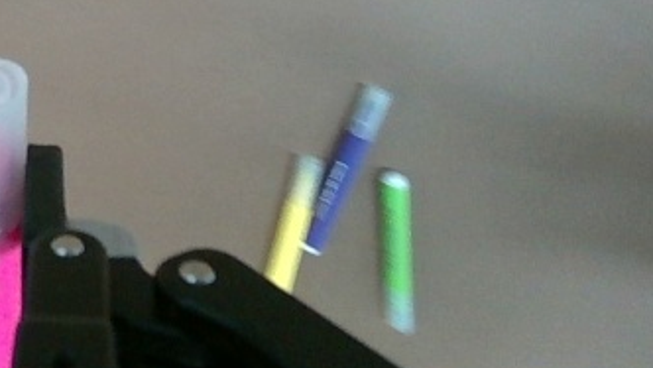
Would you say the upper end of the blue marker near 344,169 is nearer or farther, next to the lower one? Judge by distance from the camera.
nearer
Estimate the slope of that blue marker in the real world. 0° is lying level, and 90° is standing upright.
2 degrees
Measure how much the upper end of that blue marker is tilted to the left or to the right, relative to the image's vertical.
right by 23 degrees
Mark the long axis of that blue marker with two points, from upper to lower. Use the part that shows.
378,87 and 309,252
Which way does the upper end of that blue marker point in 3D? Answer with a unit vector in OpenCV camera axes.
[0.38, -0.85, -0.37]
